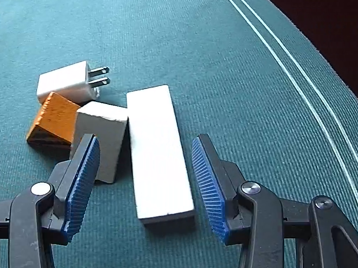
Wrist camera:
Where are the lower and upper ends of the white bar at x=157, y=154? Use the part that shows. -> x=165, y=221 and x=148, y=87
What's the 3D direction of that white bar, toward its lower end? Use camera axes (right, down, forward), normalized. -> (0.16, 0.84, -0.52)
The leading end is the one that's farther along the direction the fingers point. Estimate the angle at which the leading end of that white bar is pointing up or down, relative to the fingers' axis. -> 29° up.
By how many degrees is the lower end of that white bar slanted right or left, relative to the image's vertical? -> 7° right.
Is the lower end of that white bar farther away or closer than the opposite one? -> Closer.
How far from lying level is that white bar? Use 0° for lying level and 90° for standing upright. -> 0°.
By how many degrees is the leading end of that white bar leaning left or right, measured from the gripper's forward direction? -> 6° left.
